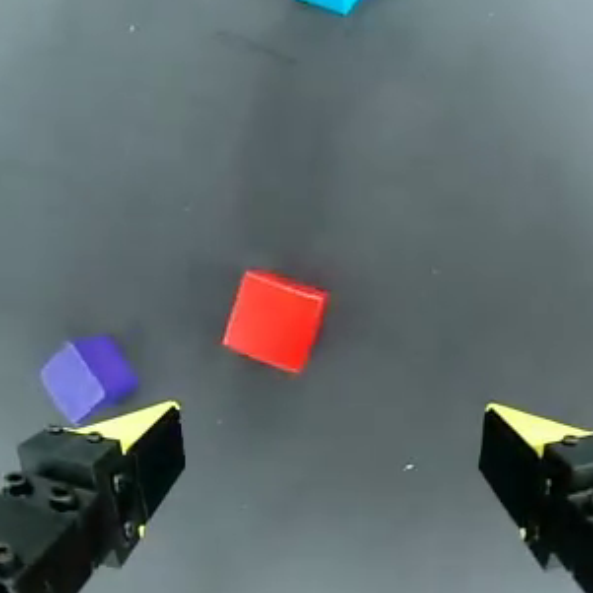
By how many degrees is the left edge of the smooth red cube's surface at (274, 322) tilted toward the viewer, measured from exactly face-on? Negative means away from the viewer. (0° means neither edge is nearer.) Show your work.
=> Normal (right, down, forward): [-0.12, 0.01, -0.99]
Result: -10
